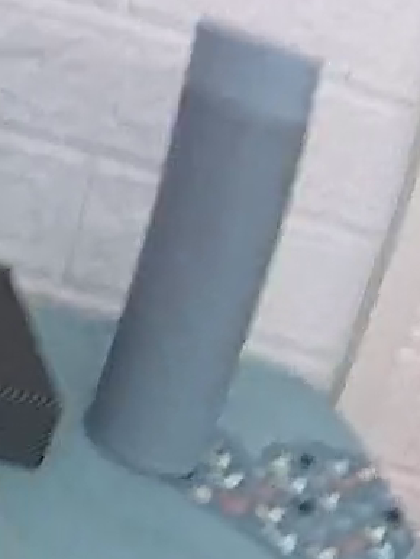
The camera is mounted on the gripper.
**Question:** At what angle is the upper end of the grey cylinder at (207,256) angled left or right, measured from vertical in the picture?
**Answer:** right by 16 degrees

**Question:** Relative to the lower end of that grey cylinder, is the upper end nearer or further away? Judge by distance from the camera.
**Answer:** nearer

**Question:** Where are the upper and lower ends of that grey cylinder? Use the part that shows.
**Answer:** (259,38) and (135,469)

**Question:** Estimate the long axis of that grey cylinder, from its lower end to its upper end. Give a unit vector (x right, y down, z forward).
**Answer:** (0.32, -0.91, -0.26)

